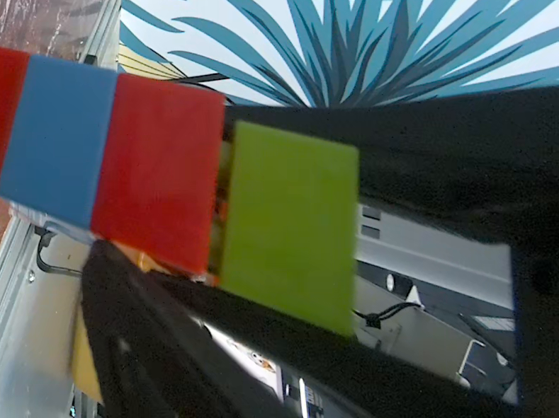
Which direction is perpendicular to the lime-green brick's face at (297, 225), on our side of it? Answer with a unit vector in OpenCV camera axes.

(0.34, -0.01, -0.94)

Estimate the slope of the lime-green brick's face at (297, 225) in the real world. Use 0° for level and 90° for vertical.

79 deg

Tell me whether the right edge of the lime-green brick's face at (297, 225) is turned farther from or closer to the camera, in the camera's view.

Farther from the camera

